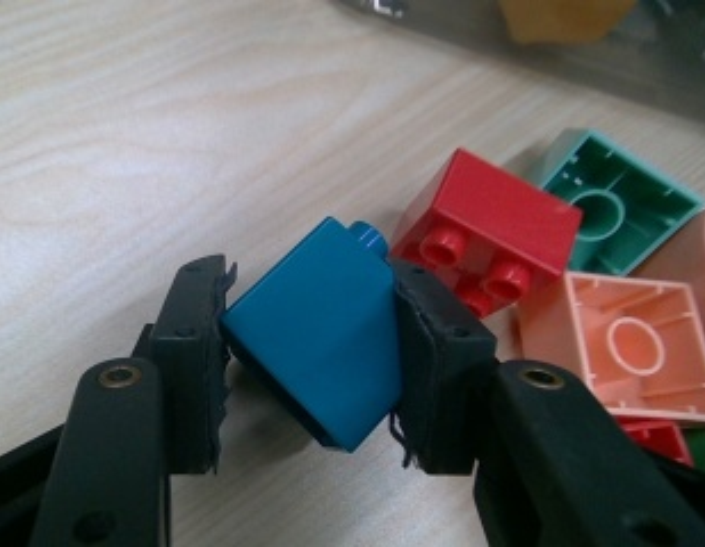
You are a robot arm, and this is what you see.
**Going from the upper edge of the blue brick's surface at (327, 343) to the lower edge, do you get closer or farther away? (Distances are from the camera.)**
closer

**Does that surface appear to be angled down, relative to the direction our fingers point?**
no

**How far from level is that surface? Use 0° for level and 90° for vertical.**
5°

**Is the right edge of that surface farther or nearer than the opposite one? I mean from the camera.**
farther

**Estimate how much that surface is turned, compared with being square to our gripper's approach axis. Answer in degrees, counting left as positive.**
-5

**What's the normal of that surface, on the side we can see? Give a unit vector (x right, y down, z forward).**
x=0.24, y=-0.28, z=-0.93

